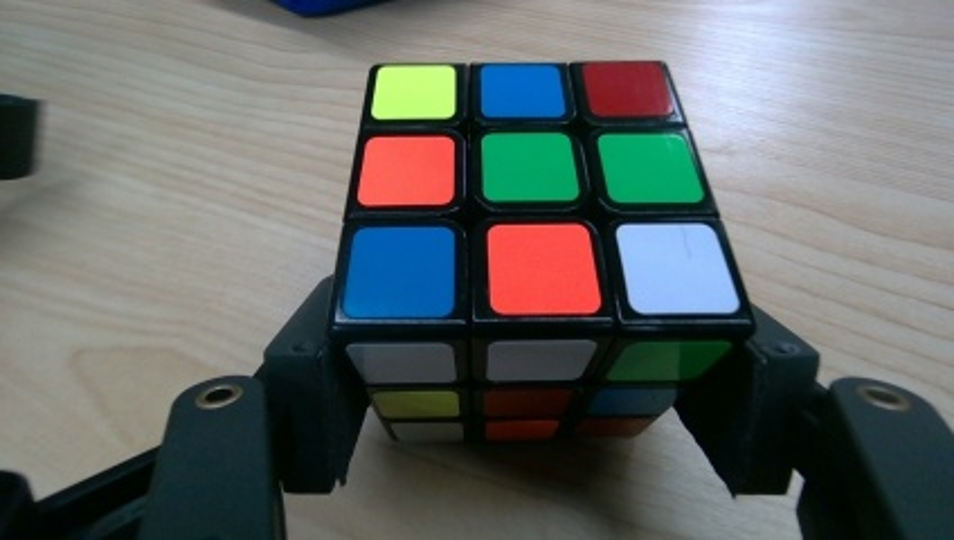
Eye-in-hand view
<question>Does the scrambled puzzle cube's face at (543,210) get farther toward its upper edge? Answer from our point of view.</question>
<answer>yep</answer>
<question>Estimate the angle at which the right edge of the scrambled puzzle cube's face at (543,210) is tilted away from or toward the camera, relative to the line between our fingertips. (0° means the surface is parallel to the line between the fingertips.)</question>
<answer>toward the camera by 1°</answer>
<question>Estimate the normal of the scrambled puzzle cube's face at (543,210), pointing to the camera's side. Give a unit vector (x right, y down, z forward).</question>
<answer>[0.00, -0.49, -0.87]</answer>
